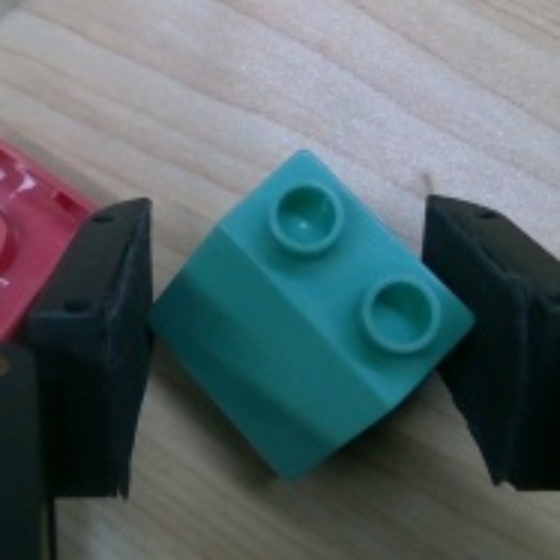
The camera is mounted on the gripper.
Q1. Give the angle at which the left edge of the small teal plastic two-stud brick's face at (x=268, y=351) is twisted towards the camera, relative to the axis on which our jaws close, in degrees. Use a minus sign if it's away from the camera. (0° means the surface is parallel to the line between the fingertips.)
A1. -28

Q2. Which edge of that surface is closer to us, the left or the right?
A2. right

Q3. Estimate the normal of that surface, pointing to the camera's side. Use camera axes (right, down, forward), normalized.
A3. [-0.41, 0.27, -0.87]

